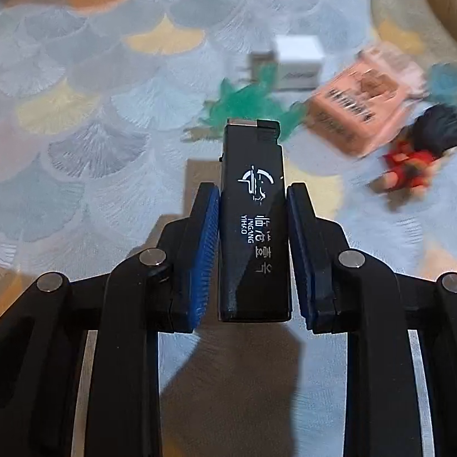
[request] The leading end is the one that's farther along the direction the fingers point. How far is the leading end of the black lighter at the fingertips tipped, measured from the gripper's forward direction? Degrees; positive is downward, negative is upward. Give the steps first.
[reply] Ends: upper (253, 120); lower (252, 323)
Axis, lower to upper (right, down, forward): x=0.04, y=-0.93, z=0.36
Fingers: x=0.05, y=-0.59, z=0.81
Result: -33
